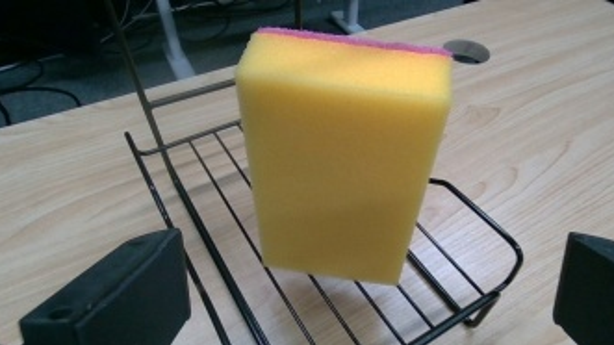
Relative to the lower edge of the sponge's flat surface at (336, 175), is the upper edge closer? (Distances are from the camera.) Yes.
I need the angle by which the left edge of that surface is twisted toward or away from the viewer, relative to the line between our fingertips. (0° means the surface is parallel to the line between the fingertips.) Away from the viewer by 7 degrees.
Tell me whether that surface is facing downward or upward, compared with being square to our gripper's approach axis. Downward.
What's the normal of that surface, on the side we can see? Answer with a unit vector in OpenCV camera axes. x=-0.16, y=0.66, z=-0.74
